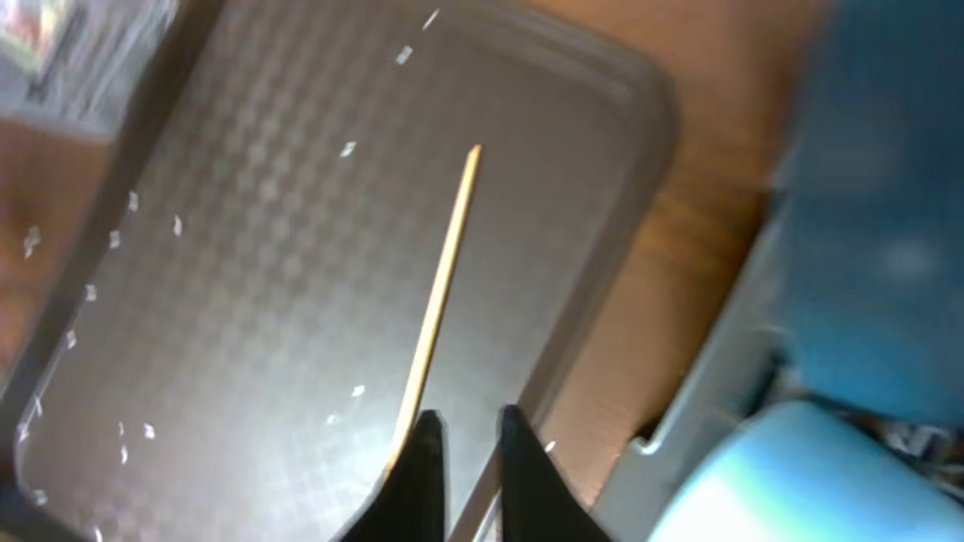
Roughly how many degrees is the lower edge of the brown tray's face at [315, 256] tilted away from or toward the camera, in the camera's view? 5 degrees toward
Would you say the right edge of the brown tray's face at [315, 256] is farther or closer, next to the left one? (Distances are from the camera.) closer
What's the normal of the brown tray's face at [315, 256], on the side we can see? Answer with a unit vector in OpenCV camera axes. x=-0.11, y=-0.04, z=-0.99
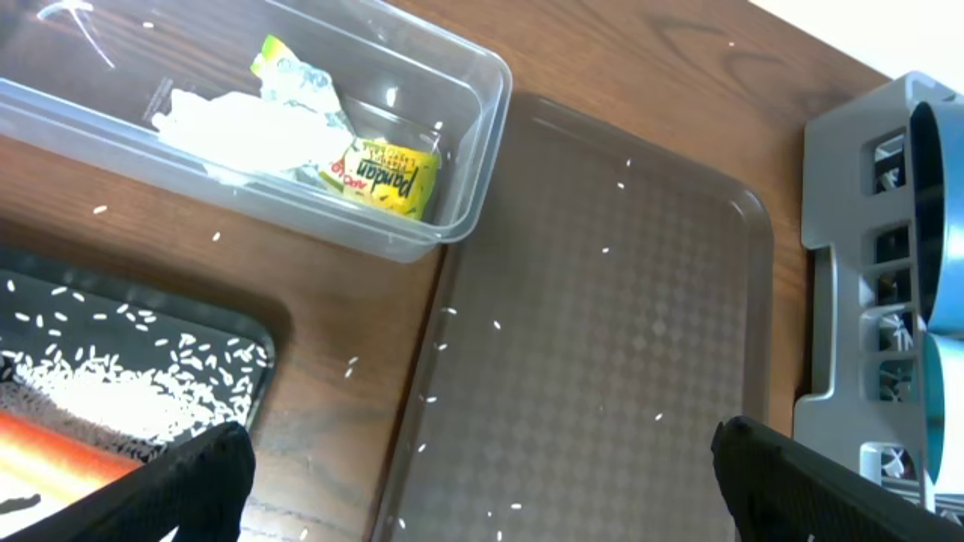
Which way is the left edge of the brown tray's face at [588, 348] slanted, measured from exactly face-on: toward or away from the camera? toward
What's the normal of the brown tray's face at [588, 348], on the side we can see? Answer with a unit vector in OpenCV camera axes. x=0.31, y=-0.24, z=-0.92
